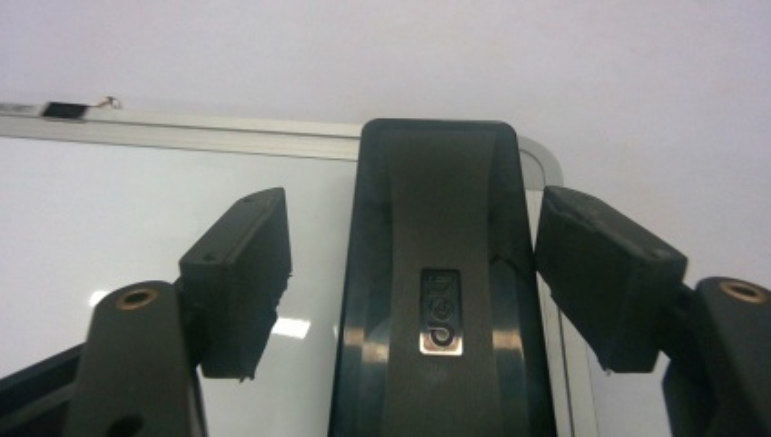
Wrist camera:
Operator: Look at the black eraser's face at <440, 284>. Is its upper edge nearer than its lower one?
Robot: no
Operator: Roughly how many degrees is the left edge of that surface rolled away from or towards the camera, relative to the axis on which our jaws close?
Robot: away by 2°
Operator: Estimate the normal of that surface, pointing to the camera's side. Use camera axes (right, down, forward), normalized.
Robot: (-0.03, -0.49, -0.87)
